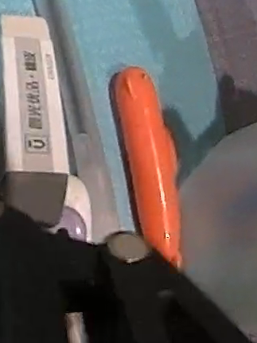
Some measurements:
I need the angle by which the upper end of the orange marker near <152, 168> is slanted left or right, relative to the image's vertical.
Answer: left by 11°
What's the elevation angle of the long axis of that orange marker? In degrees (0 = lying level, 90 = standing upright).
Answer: 2°
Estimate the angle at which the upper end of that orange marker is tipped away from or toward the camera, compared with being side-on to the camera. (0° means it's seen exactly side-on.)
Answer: toward the camera by 3°
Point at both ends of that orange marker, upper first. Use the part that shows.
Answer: <129, 67> and <167, 270>
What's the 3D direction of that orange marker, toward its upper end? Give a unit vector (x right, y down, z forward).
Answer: [-0.23, -0.97, -0.04]
